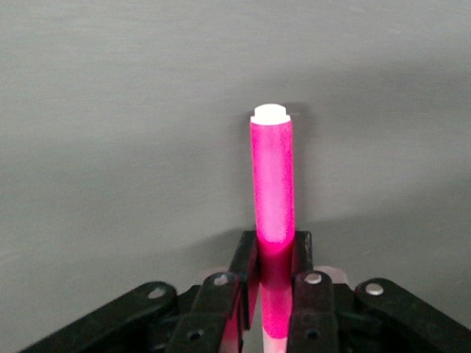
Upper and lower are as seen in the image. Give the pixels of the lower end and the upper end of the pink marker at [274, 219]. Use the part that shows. [277, 352] and [272, 104]
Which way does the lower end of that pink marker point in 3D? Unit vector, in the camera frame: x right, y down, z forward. (0.05, 0.96, 0.29)
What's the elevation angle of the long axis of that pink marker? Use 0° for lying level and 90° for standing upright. 3°.
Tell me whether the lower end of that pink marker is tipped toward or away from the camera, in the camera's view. Away from the camera.
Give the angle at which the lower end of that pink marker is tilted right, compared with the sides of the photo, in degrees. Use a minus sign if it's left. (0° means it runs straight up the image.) 1
